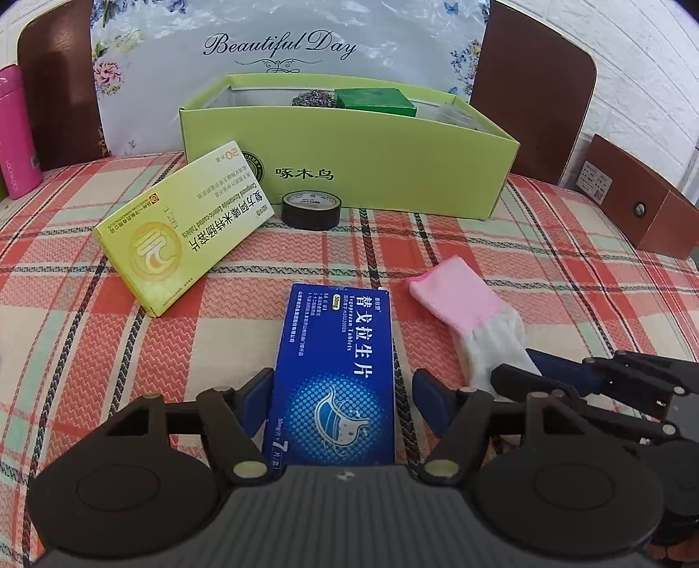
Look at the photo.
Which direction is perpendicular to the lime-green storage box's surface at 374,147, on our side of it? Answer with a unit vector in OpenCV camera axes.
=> (0.08, 0.76, -0.65)
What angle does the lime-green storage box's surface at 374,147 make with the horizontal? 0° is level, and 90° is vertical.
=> 88 degrees
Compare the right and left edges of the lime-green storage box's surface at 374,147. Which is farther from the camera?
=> Right
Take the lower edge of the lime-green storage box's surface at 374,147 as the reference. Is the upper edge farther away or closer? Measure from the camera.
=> Closer
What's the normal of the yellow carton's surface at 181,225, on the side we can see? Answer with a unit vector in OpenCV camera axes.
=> (0.78, -0.03, -0.63)
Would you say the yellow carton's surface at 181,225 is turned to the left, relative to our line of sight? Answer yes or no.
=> No
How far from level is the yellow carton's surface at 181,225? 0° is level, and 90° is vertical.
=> 55 degrees
